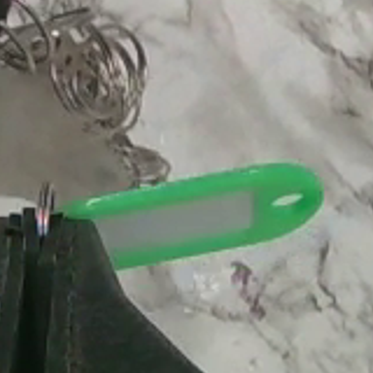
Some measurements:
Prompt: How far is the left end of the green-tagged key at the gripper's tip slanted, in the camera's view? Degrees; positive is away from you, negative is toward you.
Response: -6

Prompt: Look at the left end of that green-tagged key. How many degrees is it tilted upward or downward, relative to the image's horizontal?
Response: down by 10 deg

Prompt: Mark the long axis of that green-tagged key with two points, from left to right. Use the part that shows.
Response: 66,240 and 323,194

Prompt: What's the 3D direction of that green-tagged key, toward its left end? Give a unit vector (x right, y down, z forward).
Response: x=-0.98, y=0.18, z=-0.11

